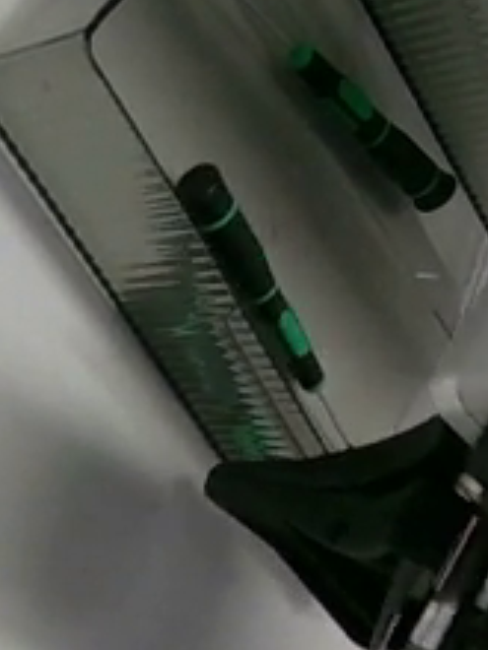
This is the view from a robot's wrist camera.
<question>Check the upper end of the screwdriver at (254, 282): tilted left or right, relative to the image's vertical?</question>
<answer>left</answer>
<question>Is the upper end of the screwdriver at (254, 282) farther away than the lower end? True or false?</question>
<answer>false</answer>
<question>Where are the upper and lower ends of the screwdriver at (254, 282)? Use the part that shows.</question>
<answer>(190, 169) and (315, 390)</answer>
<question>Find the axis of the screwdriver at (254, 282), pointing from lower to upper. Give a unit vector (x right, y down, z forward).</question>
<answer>(-0.41, -0.67, -0.62)</answer>
